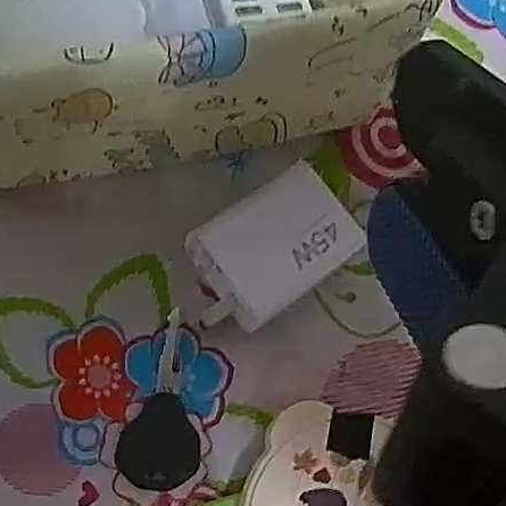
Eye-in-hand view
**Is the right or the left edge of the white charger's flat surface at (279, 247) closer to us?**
the left edge

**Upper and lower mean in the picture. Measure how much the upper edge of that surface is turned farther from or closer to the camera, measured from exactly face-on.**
farther from the camera by 17 degrees

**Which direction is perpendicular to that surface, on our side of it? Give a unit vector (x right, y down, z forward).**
[0.20, -0.27, -0.94]

